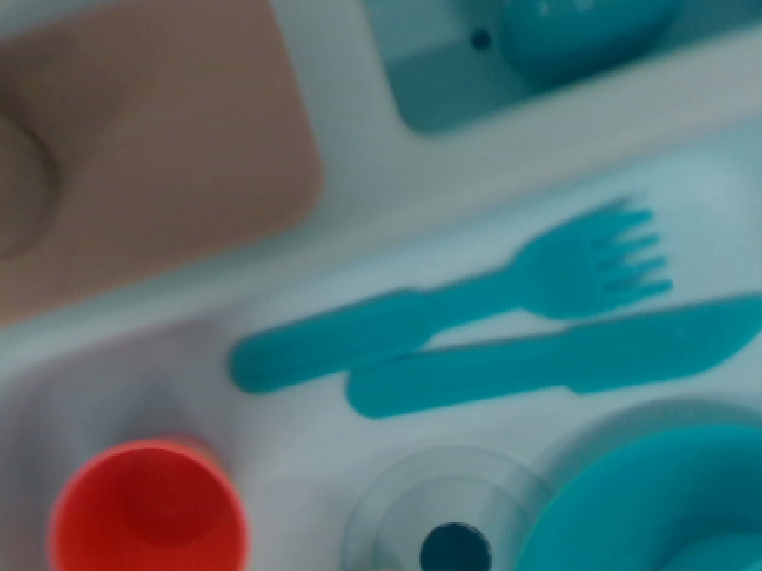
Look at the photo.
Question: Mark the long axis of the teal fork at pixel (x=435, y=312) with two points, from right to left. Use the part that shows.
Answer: (x=661, y=244) and (x=230, y=374)

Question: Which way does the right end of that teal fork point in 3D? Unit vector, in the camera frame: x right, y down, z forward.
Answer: x=0.95, y=-0.29, z=0.12

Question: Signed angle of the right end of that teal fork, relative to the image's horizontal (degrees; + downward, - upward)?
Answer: -17

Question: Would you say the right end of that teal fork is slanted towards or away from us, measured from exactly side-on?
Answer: Away.

